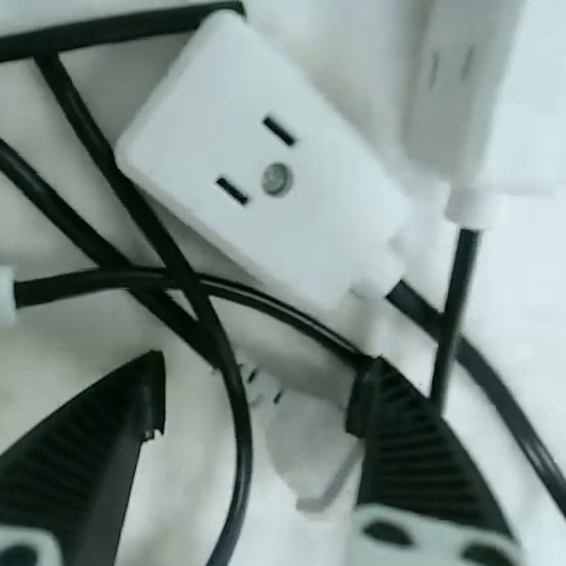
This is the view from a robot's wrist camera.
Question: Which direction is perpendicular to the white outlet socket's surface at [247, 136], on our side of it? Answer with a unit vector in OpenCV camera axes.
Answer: x=0.24, y=0.29, z=-0.92

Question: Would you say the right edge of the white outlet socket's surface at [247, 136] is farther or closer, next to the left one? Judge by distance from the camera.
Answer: farther

